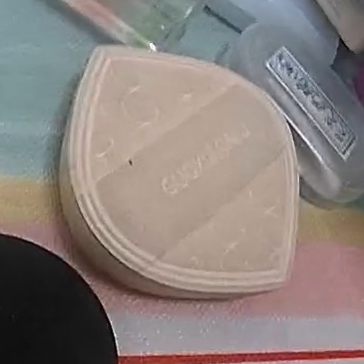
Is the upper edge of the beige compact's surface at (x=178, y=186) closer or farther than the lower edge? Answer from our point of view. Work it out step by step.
Normal (right, down, forward): [0.48, -0.38, -0.79]
Result: Farther
